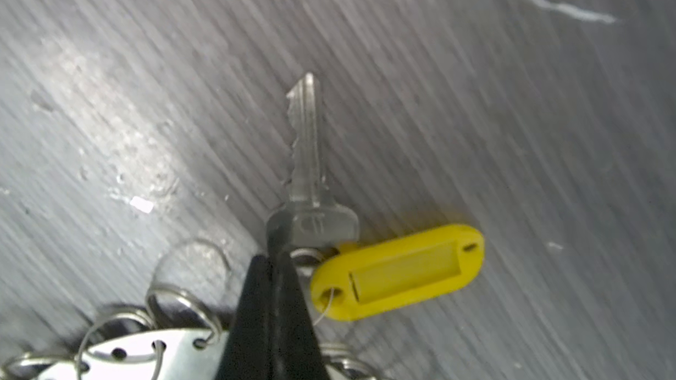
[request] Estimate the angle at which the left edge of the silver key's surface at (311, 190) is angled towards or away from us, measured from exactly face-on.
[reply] Towards us by 5°
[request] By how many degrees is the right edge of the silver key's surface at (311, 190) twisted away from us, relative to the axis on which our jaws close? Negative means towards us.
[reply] -2
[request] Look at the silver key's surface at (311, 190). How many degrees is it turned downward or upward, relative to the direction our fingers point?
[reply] Upward by 15°
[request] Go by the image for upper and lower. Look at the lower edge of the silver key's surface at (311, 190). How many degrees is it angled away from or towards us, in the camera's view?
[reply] Away from us by 30°
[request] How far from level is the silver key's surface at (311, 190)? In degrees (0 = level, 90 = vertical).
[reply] 2°
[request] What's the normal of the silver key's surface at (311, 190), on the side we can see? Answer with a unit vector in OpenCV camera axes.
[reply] x=0.14, y=0.50, z=-0.86
